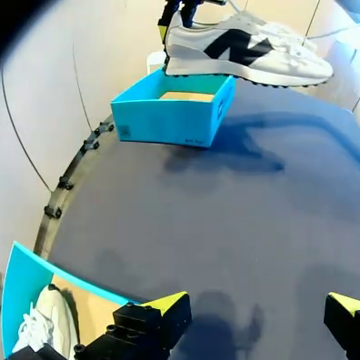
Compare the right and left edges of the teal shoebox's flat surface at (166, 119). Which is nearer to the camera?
Right

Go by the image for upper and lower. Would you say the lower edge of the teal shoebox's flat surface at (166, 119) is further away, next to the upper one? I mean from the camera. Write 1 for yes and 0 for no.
1

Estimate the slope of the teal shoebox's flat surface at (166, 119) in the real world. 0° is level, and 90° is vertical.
89 deg

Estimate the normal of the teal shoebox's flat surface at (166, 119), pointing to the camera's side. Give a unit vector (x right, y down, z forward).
(-0.29, 0.74, -0.60)

